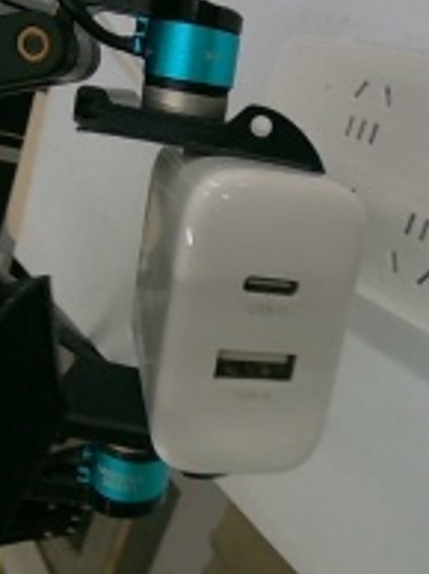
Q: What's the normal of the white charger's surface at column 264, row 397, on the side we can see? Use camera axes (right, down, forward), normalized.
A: (-0.01, 0.50, -0.86)
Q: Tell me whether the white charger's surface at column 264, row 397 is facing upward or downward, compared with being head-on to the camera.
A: down
